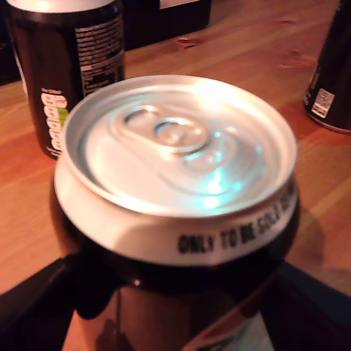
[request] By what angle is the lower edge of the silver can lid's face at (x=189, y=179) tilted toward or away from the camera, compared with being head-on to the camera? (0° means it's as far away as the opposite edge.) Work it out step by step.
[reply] Normal (right, down, forward): (0.08, -0.74, -0.67)
Result: 47 degrees toward.
